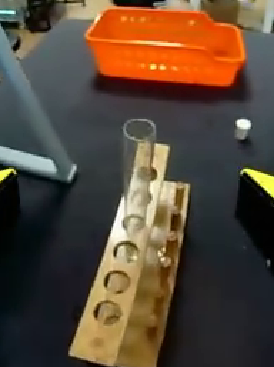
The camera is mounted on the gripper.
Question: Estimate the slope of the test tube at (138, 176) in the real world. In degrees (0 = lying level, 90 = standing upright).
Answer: 86 degrees.

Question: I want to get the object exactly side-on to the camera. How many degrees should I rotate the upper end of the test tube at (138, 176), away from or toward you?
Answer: Turn it away from me by 54 degrees.

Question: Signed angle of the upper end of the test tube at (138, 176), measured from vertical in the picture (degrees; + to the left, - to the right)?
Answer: -3

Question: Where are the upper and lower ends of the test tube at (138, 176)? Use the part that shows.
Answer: (141, 119) and (134, 233)

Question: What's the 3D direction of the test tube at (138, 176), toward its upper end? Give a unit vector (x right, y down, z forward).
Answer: x=0.03, y=-0.60, z=-0.80

